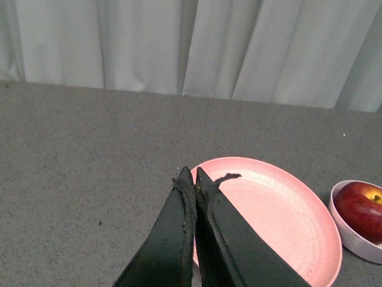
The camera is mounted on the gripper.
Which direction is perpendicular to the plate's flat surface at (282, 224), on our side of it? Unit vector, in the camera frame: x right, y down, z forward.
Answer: [0.08, -0.77, -0.63]
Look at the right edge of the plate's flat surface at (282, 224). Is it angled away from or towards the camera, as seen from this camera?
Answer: away
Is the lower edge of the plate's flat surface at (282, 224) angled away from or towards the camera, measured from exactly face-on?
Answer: towards
